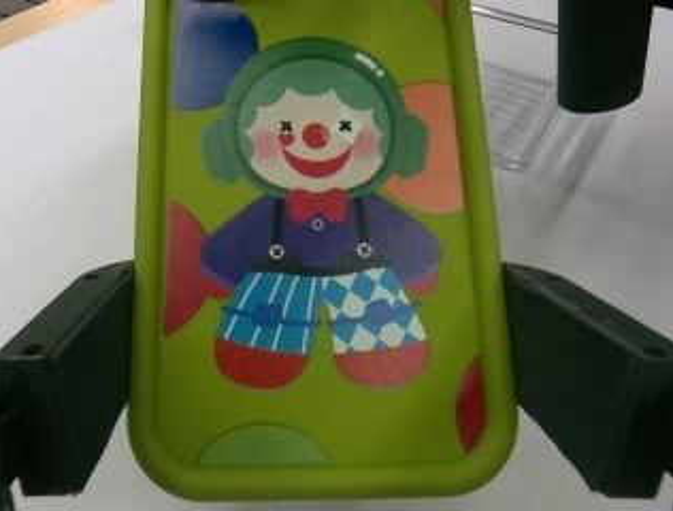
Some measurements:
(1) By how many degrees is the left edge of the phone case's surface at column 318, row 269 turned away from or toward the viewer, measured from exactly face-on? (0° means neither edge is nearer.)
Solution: 7 degrees toward the viewer
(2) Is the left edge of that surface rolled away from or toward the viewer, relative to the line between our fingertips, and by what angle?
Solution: 1 degree toward the viewer
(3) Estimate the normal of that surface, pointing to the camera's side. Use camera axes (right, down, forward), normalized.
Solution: (0.15, -0.16, -0.98)
